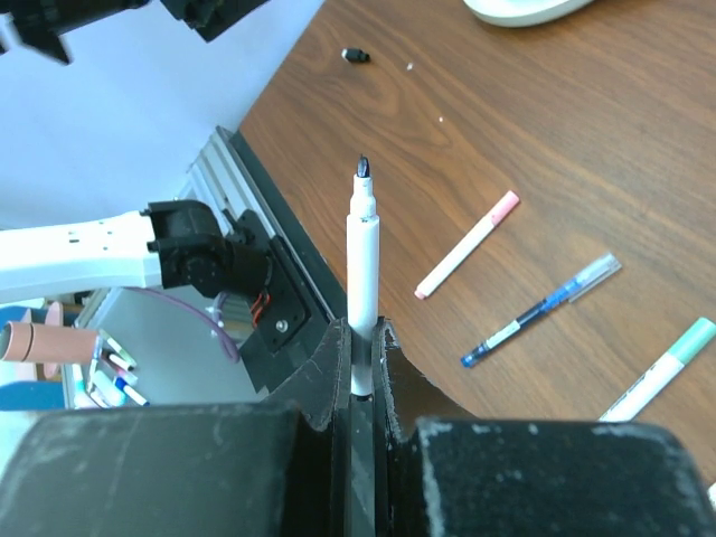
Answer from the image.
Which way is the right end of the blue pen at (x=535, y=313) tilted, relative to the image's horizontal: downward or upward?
up
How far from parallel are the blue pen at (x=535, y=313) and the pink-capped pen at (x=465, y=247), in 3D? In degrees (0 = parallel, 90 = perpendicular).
9 deg
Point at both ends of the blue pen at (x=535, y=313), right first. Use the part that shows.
(x=616, y=259) and (x=461, y=363)
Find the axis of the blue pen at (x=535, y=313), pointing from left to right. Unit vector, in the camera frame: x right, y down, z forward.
x=0.71, y=-0.60, z=-0.37
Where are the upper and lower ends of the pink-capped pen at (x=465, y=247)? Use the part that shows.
(x=515, y=194) and (x=417, y=296)
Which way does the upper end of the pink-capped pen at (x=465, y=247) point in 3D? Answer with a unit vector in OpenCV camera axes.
x=0.63, y=-0.72, z=-0.31
